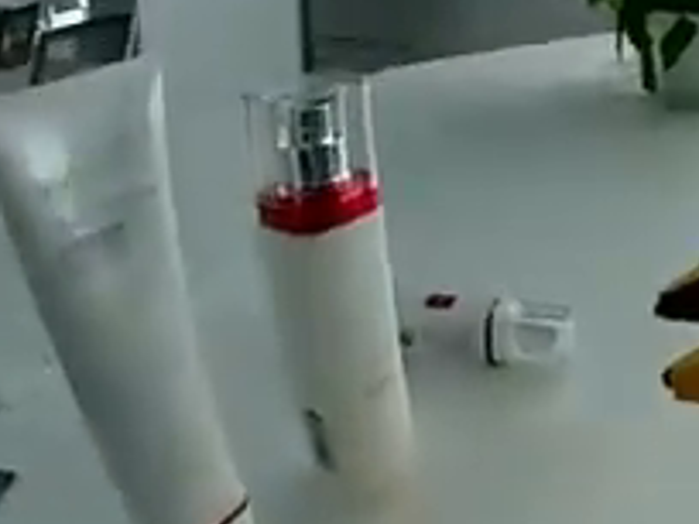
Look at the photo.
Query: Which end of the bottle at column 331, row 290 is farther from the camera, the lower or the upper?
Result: Lower.
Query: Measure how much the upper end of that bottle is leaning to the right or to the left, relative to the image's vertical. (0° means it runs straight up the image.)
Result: 9° left.
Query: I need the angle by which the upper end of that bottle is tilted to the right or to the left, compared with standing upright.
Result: 0°.
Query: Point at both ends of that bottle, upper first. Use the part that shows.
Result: column 308, row 84 and column 370, row 493
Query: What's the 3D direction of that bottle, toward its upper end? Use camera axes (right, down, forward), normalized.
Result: [-0.13, -0.94, -0.32]
